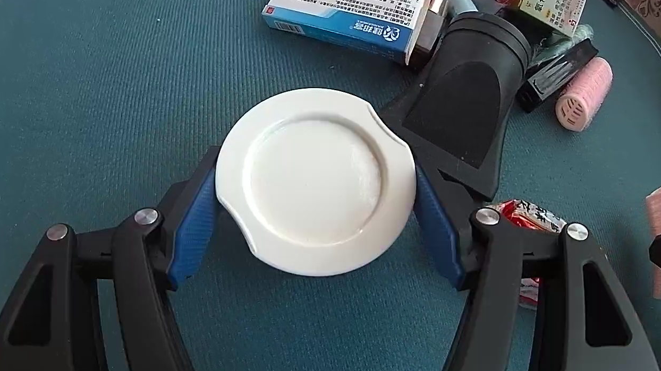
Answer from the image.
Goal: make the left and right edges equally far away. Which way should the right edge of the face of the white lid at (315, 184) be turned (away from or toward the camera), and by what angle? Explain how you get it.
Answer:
Normal (right, down, forward): (0.14, -0.28, -0.95)
Result: turn it toward the camera by 6 degrees
